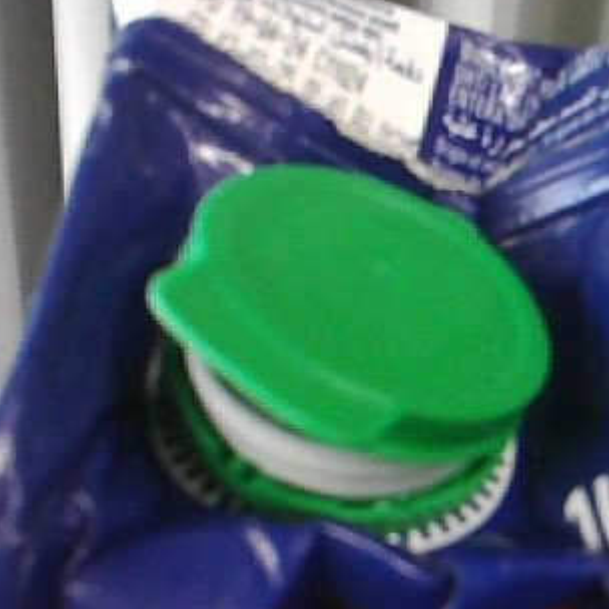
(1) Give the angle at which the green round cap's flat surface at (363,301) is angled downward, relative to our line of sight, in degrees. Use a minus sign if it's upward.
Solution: -47
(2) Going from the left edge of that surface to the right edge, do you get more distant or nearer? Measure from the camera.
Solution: More distant
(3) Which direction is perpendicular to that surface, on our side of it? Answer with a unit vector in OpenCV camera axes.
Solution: x=0.29, y=-0.69, z=-0.66
